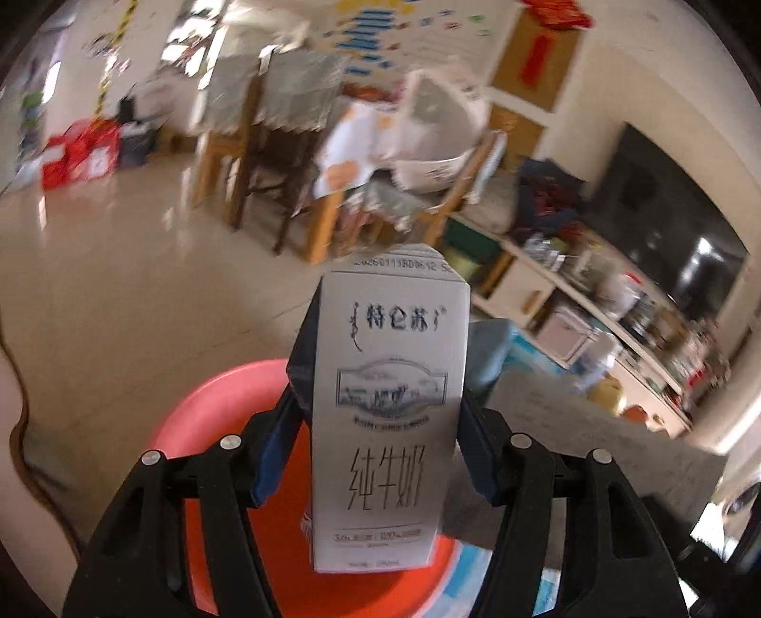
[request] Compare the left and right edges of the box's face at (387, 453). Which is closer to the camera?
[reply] The left edge.
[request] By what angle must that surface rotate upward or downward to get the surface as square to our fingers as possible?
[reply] Turn it downward by 19°.
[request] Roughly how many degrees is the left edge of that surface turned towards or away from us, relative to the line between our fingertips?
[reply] Towards us by 7°.
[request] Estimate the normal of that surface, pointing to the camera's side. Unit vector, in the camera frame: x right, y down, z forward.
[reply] x=0.15, y=-0.06, z=-0.99
